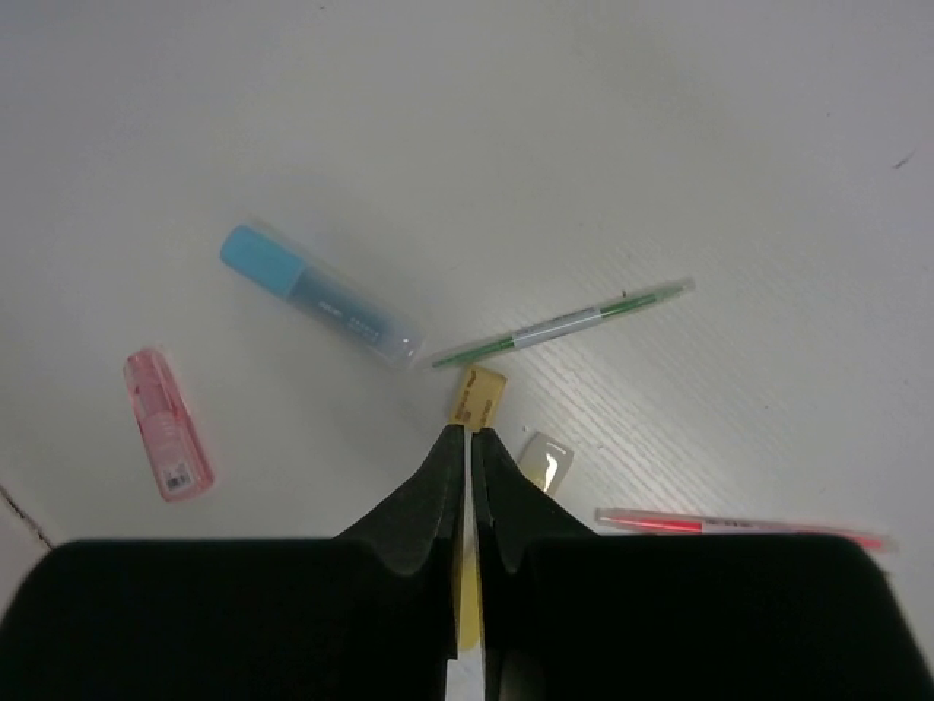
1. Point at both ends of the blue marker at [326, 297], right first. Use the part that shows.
[416, 352] and [227, 237]
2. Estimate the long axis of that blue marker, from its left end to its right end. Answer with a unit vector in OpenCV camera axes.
[0.85, 0.52, 0.02]
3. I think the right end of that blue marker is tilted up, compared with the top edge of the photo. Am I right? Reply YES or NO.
NO
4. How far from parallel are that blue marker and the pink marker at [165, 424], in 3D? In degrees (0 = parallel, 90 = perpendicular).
34 degrees
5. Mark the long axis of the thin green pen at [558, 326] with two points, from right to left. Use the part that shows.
[693, 284] and [431, 366]
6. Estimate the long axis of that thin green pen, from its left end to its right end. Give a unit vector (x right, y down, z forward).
[0.95, -0.30, -0.04]
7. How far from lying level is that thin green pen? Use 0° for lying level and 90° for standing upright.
1 degree
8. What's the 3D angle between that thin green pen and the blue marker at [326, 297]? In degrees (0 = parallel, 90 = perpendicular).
49 degrees
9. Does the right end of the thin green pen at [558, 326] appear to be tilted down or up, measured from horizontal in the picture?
up
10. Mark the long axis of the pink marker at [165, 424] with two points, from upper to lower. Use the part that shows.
[137, 350] and [193, 496]
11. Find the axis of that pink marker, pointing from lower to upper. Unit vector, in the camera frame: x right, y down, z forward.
[-0.43, -0.88, 0.18]
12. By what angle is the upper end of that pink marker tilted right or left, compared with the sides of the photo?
21 degrees left
